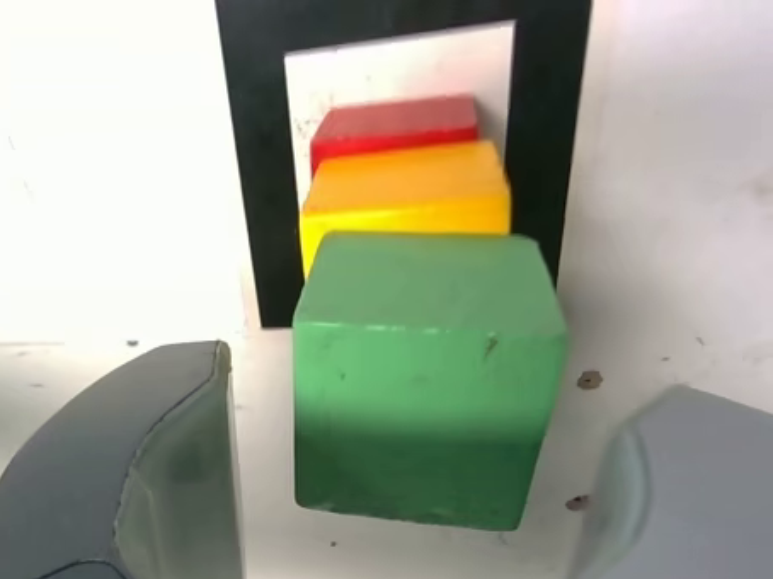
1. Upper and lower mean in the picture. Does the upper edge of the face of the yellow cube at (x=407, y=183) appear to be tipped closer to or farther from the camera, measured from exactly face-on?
farther
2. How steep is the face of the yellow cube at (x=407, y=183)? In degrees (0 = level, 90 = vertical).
87°
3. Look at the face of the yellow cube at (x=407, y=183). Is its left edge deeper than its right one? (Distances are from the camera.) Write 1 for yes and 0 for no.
1
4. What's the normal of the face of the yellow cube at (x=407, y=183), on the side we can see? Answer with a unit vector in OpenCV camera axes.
x=-0.07, y=-0.88, z=-0.46
